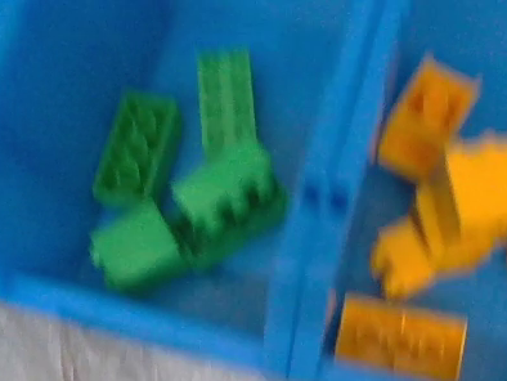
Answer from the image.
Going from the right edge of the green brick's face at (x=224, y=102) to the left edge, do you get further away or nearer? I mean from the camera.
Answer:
Further away
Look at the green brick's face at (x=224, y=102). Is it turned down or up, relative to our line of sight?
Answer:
Up
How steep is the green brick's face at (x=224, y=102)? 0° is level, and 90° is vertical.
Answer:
1 degree
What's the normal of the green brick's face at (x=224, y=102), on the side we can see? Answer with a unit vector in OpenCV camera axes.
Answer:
[-0.15, -0.40, -0.90]
